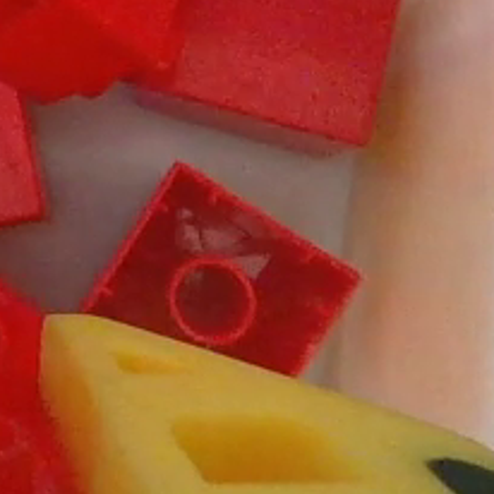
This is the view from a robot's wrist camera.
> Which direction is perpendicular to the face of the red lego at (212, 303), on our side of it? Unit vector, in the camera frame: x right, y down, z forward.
(0.01, -0.04, -1.00)
